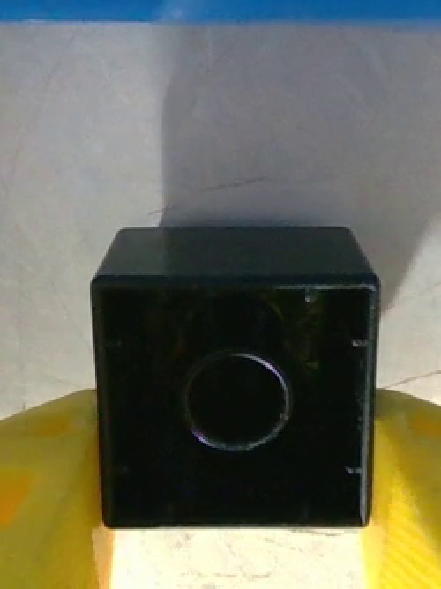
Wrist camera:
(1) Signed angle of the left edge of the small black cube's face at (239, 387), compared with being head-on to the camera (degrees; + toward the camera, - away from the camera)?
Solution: 0
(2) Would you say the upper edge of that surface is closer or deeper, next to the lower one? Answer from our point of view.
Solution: Closer
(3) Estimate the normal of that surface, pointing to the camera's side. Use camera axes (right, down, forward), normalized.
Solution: x=-0.02, y=0.31, z=-0.95
